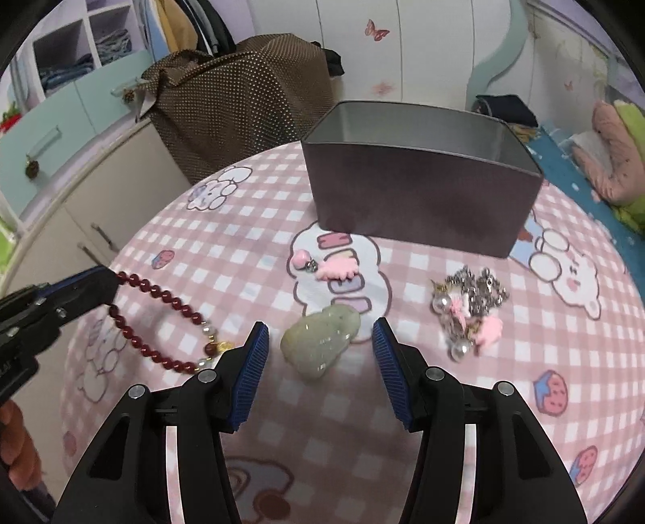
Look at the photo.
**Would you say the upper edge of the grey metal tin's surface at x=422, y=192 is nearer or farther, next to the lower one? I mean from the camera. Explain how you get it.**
Normal (right, down, forward): x=-0.31, y=0.76, z=-0.57
Result: nearer

